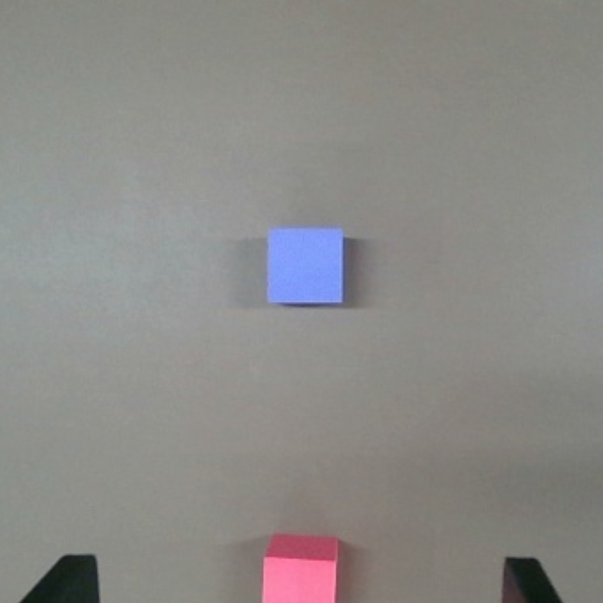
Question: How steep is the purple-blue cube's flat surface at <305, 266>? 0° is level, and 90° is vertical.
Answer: 4°

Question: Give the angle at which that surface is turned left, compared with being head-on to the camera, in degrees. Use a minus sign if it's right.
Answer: 0

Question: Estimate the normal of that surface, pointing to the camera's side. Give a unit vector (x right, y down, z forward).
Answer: x=0.00, y=0.01, z=-1.00

